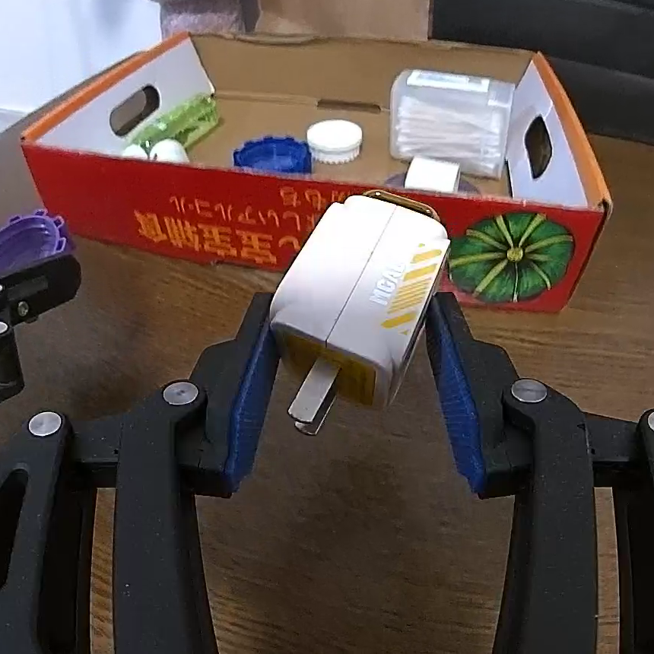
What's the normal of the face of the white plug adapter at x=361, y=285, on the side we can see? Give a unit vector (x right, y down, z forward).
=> x=-0.06, y=-0.38, z=-0.93
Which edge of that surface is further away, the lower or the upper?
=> The upper edge
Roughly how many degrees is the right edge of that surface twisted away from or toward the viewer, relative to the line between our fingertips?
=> 1° toward the viewer
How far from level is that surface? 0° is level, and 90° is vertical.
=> 17°
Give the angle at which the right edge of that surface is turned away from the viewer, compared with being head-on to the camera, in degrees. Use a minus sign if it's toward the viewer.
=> 0
